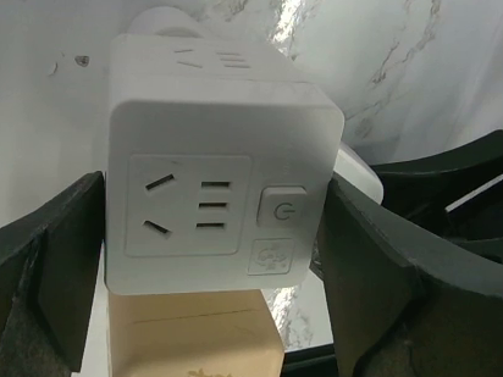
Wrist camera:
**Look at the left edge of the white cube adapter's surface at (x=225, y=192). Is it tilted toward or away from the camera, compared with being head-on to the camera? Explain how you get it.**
Normal (right, down, forward): [0.25, 0.55, -0.79]
Result: toward

